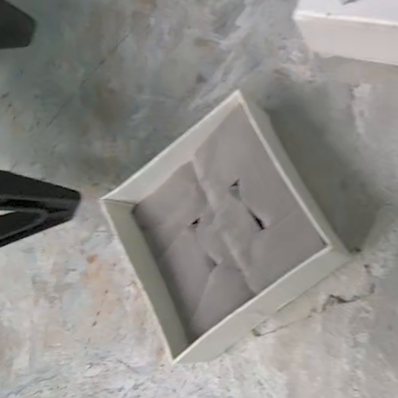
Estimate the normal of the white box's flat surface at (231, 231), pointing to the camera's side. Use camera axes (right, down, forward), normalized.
[-0.48, -0.19, -0.86]
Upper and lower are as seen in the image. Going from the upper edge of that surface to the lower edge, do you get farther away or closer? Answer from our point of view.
closer
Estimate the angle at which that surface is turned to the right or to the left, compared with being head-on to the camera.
to the left by 26 deg
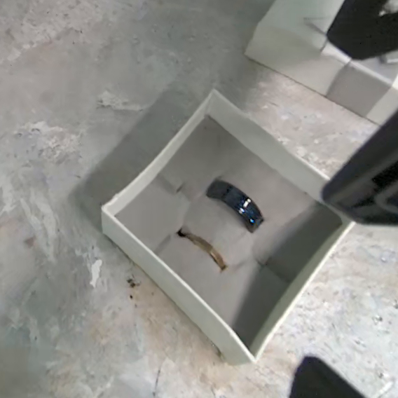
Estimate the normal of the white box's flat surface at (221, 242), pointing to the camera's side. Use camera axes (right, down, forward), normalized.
[0.16, -0.42, -0.89]
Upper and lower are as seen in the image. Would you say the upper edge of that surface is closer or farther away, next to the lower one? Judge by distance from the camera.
farther away
